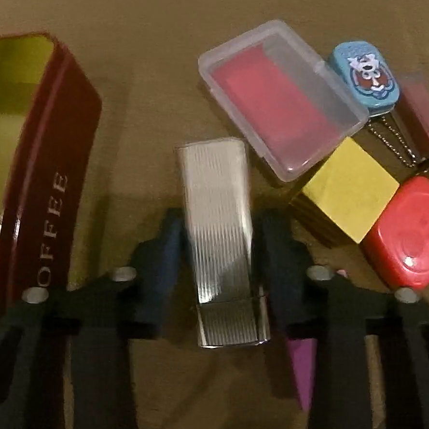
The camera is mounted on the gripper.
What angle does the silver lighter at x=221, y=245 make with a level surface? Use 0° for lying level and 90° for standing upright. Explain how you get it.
Ends: lower x=234, y=348; upper x=208, y=140
Axis, upper to lower (right, down, forward): x=0.12, y=0.99, z=-0.10
Up: x=-0.06, y=-0.14, z=-0.99
Result: 3 degrees
